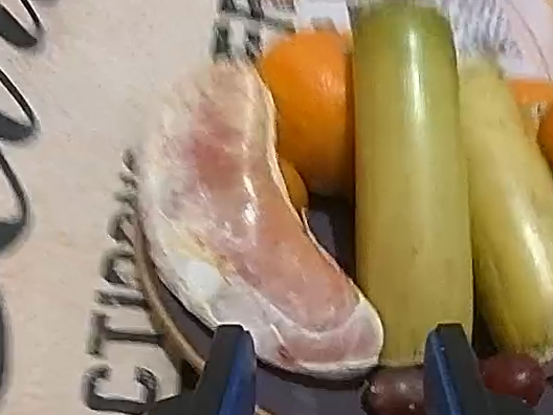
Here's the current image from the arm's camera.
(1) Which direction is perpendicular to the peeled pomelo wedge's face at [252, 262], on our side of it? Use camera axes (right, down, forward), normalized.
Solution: [-0.01, -0.37, -0.93]
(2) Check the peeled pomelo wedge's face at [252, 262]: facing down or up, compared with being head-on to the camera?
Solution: Up.
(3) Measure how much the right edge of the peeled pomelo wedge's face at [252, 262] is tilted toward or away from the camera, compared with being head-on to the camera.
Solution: Toward the camera by 2°.
